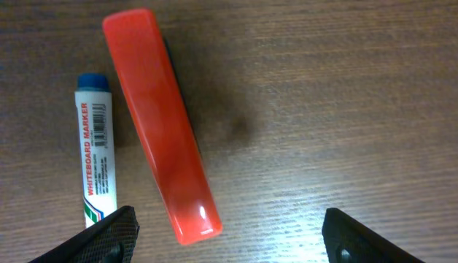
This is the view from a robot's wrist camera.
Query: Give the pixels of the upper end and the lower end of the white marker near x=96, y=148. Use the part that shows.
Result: x=91, y=73 and x=102, y=224
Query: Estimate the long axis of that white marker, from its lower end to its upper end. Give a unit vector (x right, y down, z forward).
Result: [-0.01, -0.99, -0.11]
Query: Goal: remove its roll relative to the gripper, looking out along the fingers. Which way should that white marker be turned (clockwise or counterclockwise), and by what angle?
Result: turn it clockwise by 1 degree
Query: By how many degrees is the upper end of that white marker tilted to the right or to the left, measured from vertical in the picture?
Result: to the left by 4 degrees
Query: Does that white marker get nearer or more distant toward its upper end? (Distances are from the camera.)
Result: nearer
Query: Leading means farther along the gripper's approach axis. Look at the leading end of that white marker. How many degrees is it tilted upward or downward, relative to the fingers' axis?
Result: upward by 71 degrees
